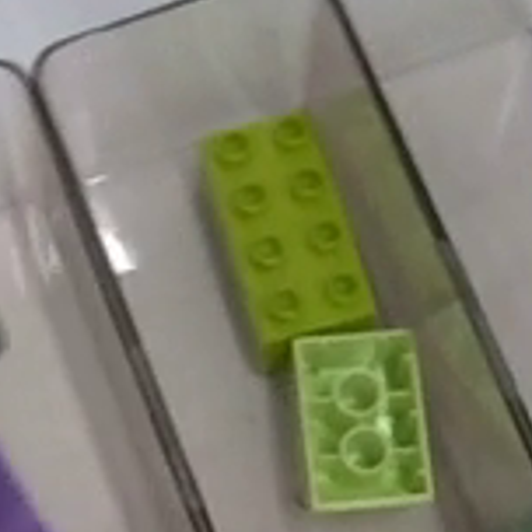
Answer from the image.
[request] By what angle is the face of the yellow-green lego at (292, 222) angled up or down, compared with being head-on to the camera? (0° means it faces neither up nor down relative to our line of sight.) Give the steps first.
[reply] Normal (right, down, forward): x=0.05, y=-0.48, z=-0.87
Result: 30 deg up.
